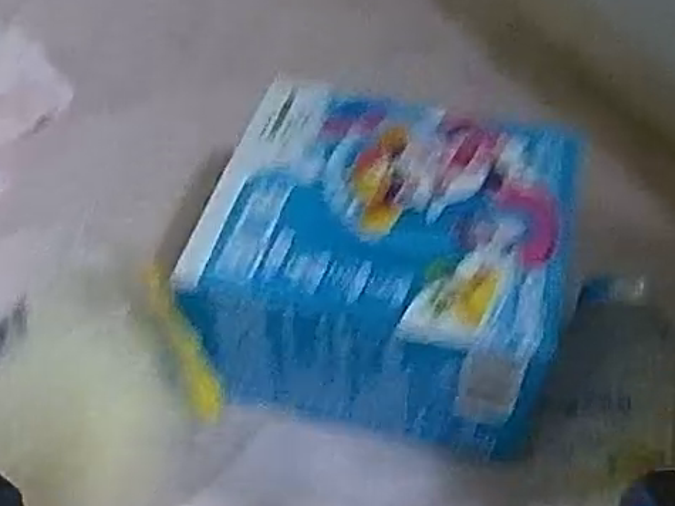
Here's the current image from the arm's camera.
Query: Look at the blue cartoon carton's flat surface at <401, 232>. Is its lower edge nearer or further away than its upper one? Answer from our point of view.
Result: Nearer.
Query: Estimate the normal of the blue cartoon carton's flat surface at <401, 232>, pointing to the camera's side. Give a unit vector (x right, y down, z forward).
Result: x=0.01, y=-0.63, z=-0.78
